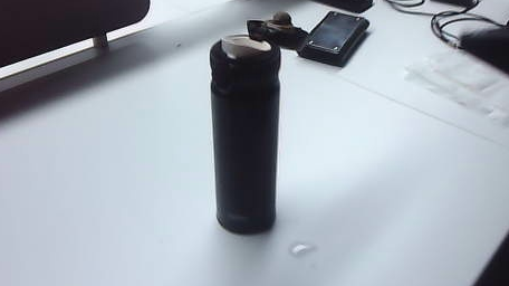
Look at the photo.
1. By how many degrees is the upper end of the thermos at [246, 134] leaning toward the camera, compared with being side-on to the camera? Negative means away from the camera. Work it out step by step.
Ends: upper [245, 34]; lower [246, 234]
Axis, lower to upper (right, down, forward): (0.00, -0.77, -0.63)
Result: 40
